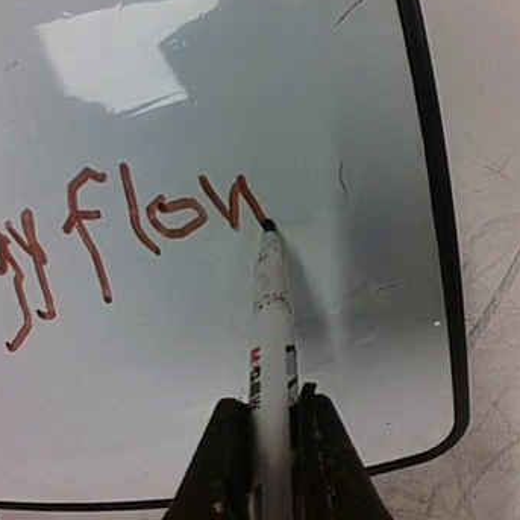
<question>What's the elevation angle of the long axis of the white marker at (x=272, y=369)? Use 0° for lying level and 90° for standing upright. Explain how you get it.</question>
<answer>Ends: lower (x=272, y=519); upper (x=272, y=220)
Axis, upper to lower (right, down, forward): (-0.02, 0.51, -0.86)
Up: (-0.23, -0.46, -0.86)
Result: 31°</answer>
